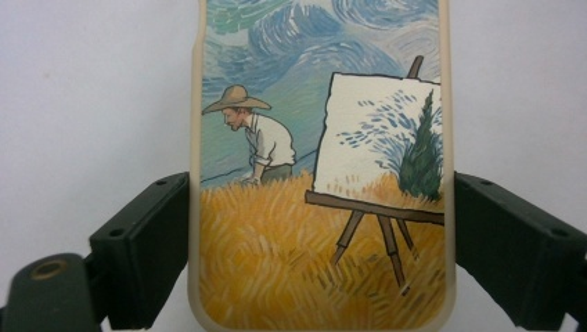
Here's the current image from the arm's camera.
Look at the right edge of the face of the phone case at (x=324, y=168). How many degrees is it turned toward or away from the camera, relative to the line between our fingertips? 1 deg toward the camera
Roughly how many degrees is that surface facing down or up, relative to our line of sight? 3 deg up
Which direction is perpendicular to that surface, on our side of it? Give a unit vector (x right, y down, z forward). x=-0.01, y=-0.07, z=-1.00
